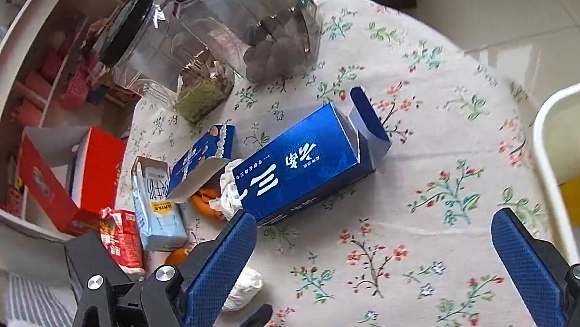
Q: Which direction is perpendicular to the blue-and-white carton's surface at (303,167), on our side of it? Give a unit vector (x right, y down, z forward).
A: x=-0.55, y=-0.26, z=-0.79
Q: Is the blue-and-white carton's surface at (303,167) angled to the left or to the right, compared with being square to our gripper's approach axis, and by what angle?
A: To the left by 22°.
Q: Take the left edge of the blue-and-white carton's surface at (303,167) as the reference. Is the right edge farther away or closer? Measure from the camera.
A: Closer.
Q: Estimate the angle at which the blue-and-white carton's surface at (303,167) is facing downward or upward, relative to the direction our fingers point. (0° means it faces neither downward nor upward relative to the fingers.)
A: Upward by 36°.
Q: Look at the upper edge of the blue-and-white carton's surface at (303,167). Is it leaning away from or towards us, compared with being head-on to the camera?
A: Away from us.
